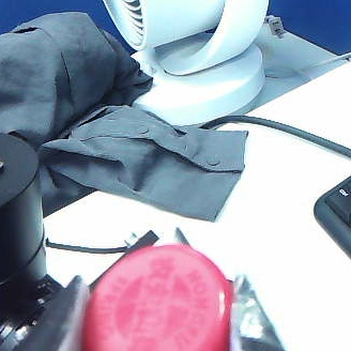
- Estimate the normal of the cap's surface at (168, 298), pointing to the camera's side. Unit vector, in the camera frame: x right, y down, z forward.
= x=-0.05, y=-0.69, z=-0.72
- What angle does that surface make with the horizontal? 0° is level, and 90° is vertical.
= 9°.
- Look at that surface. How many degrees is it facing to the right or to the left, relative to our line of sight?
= Left by 4°.
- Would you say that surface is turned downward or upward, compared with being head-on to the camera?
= Up.
